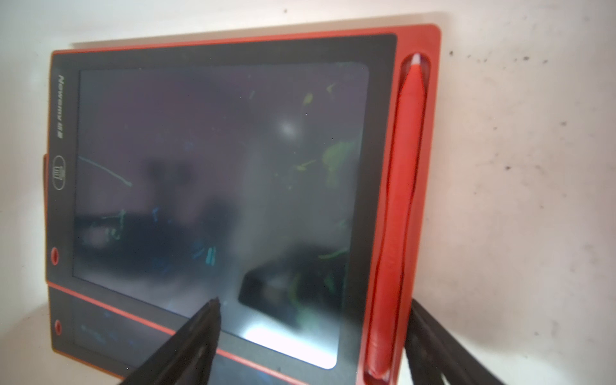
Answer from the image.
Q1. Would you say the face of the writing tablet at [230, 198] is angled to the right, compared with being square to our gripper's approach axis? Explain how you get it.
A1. Normal (right, down, forward): (-0.27, 0.06, -0.96)
Fingers: (0.01, -0.46, 0.89)
Result: no

